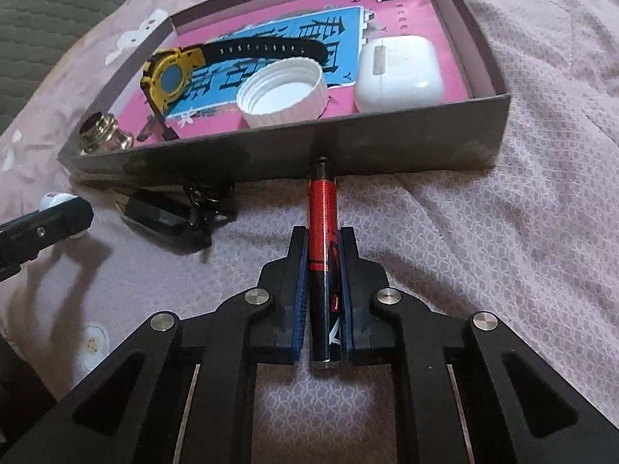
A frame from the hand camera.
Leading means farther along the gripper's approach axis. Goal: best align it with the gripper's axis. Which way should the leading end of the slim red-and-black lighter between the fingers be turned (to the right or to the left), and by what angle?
turn it 1° right
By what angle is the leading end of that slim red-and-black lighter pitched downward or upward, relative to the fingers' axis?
36° up
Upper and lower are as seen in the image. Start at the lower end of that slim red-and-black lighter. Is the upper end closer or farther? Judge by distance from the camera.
farther
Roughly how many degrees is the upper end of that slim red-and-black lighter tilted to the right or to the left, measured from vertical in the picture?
0°
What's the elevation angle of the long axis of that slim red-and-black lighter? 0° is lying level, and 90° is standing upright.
1°
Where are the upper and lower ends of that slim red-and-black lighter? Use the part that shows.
(x=323, y=157) and (x=325, y=366)
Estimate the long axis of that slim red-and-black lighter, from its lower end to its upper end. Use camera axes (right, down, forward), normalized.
x=0.02, y=-0.91, z=0.42
